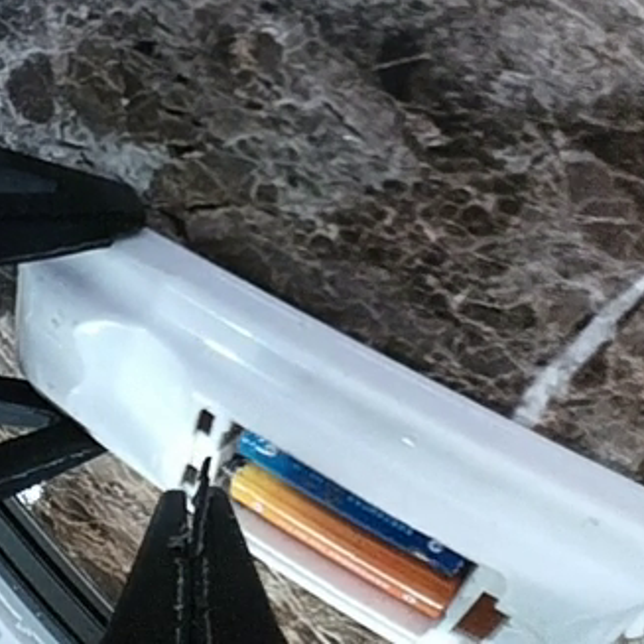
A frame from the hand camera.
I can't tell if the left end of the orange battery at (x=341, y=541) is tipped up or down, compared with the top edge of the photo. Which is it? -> up
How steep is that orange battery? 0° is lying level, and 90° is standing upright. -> 0°
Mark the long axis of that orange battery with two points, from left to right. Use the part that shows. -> (x=234, y=476) and (x=450, y=602)
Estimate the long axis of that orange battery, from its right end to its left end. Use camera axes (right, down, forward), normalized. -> [-0.86, -0.44, 0.27]
